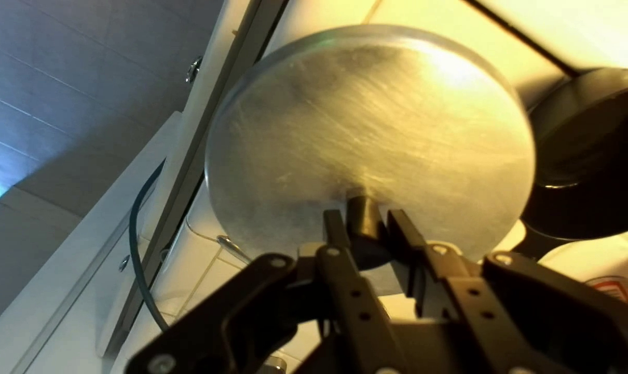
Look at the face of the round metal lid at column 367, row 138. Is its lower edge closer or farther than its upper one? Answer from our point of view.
Farther.
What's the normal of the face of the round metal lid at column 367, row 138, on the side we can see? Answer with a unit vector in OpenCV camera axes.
x=-0.07, y=0.60, z=-0.80
